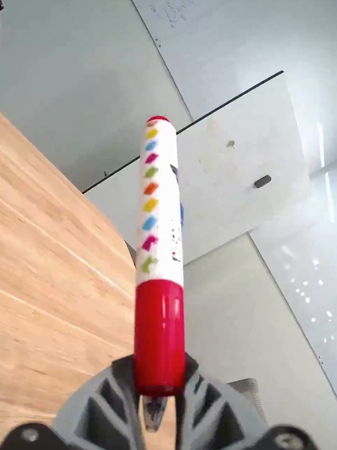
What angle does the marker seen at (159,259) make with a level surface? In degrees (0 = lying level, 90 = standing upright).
17°.

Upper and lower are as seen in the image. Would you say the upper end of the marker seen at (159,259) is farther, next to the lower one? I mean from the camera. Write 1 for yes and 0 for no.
1

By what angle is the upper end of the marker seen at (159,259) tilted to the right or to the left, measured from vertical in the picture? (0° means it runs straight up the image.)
0°.

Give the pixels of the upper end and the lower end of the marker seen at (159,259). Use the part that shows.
(160,115) and (158,399)

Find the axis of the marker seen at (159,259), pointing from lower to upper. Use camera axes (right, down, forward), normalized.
[-0.01, -0.78, 0.62]

